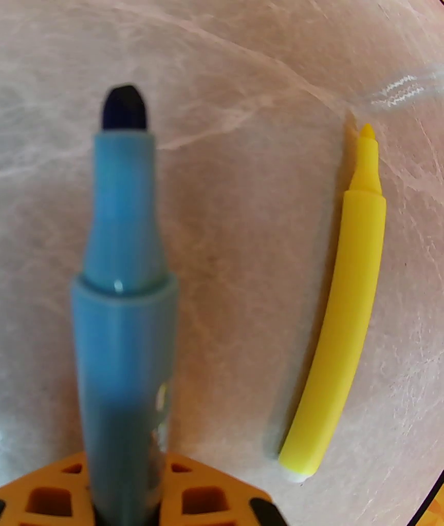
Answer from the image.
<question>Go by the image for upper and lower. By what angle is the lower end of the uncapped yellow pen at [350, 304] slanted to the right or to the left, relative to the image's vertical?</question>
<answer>left by 12°</answer>
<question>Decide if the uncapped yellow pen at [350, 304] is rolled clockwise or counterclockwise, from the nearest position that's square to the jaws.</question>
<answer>CW</answer>
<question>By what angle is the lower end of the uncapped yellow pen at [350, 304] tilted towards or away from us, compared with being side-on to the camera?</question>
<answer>away by 4°</answer>
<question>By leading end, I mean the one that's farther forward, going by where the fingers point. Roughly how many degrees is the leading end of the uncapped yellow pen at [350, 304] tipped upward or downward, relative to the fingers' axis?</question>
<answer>up by 70°</answer>
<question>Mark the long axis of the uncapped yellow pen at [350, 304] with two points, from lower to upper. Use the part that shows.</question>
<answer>[290, 476] and [365, 124]</answer>
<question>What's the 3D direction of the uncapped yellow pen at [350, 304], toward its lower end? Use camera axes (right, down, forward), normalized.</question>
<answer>x=-0.18, y=0.98, z=0.02</answer>
